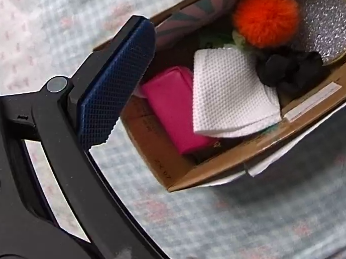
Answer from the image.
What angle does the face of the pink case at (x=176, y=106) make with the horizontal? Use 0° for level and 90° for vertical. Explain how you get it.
Normal (right, down, forward): (-0.39, 0.16, -0.91)
Up: (-0.34, 0.17, -0.93)
Result: 3°

